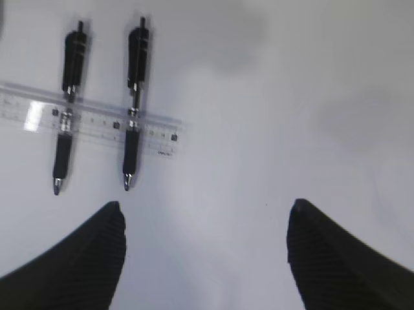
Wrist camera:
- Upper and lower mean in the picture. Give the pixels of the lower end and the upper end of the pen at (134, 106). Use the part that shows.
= (128, 190) and (140, 16)
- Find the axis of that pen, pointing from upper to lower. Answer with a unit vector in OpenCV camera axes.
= x=-0.10, y=0.98, z=0.16
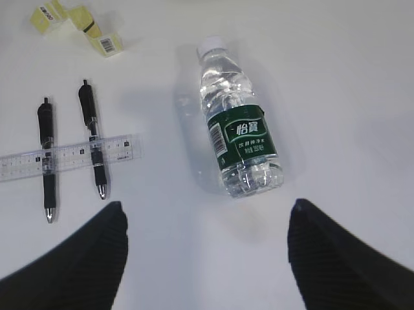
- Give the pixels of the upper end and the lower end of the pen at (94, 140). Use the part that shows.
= (83, 79) and (104, 199)
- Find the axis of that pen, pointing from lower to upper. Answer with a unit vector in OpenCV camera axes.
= x=-0.26, y=-0.94, z=0.24
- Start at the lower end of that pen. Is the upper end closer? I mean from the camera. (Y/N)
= N
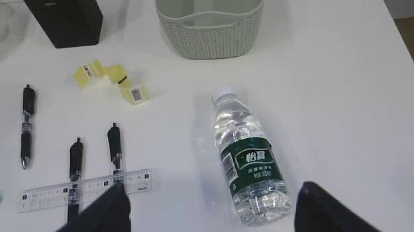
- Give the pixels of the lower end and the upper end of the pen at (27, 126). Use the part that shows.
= (24, 168) and (30, 85)
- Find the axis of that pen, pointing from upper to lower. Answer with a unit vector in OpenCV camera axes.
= x=0.24, y=0.79, z=-0.57
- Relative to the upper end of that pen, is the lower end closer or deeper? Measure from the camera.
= closer
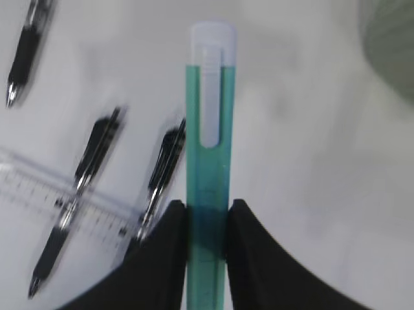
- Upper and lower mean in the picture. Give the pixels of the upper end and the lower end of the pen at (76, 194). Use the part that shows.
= (114, 106) and (31, 298)
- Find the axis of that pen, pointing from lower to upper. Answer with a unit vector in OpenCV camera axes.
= x=0.40, y=-0.91, z=-0.06
